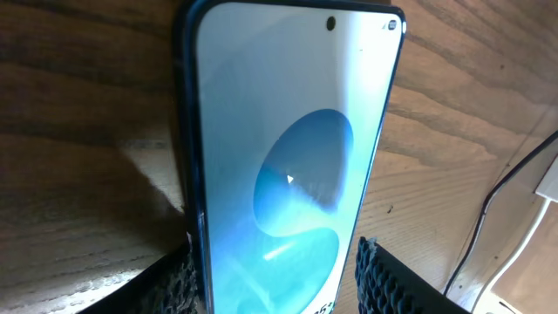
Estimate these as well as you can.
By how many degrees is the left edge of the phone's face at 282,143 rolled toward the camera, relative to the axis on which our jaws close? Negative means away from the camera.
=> 34
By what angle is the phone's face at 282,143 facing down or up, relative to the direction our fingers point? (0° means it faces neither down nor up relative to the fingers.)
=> down by 3 degrees
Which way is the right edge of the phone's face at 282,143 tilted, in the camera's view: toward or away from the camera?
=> away
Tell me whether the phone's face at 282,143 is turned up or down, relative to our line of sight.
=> down
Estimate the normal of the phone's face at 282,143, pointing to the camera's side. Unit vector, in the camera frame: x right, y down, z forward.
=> x=0.55, y=0.41, z=-0.72
